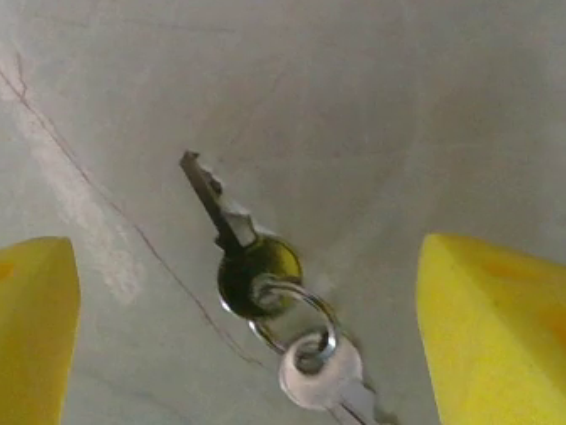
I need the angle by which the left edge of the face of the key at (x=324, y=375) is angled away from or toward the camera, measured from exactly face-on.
4 degrees away
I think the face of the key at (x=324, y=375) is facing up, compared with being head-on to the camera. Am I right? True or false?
false
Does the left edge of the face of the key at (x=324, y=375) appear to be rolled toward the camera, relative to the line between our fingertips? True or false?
false
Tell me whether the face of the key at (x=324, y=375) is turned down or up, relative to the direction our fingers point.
up
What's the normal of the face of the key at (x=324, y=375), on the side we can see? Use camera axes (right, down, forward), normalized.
[-0.10, 0.45, -0.89]
